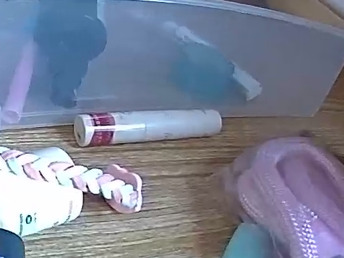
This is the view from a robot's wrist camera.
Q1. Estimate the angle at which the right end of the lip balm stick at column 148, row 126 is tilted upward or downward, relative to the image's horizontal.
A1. 4 degrees up.

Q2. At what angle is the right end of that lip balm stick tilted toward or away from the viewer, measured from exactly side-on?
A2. 33 degrees away.

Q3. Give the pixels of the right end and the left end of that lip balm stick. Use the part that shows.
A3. column 221, row 121 and column 74, row 132

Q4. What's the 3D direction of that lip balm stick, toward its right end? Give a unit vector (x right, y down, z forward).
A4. [0.81, -0.07, 0.58]

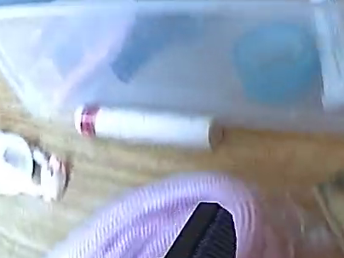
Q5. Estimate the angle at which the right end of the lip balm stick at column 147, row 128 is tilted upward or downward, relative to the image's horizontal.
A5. 6 degrees down.

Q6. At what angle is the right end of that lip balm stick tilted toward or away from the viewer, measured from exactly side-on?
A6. 37 degrees toward.

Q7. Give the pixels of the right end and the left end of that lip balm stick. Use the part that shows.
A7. column 221, row 135 and column 74, row 121

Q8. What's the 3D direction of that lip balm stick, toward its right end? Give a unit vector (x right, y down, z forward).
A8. [0.84, 0.07, -0.55]

